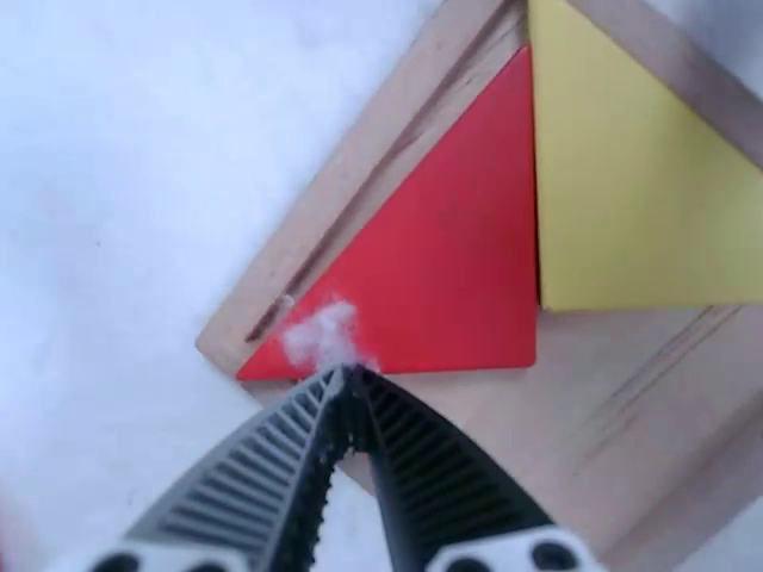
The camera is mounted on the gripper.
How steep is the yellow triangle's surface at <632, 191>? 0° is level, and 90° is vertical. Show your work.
Normal (right, down, forward): (-0.11, 0.17, -0.98)
Up: (-0.14, 0.15, -0.98)
Result: 2 degrees

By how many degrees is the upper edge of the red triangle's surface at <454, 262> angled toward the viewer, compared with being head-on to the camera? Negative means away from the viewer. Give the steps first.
Normal (right, down, forward): (-0.13, 0.15, -0.98)
Result: 6

